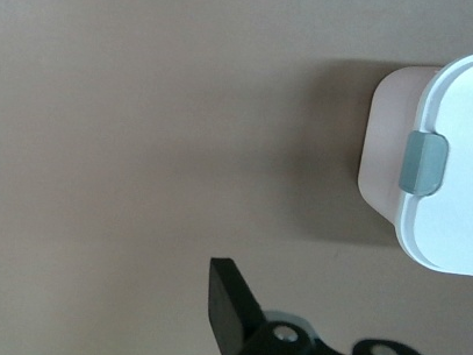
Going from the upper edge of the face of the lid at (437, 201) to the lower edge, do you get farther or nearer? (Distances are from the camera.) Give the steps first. Normal (right, down, forward): [0.34, 0.32, -0.89]
Result: farther
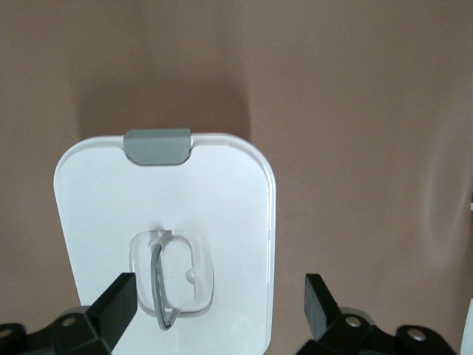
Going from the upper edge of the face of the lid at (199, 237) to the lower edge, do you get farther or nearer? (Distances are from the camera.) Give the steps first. Normal (right, down, forward): [-0.01, 0.34, -0.94]
Result: farther
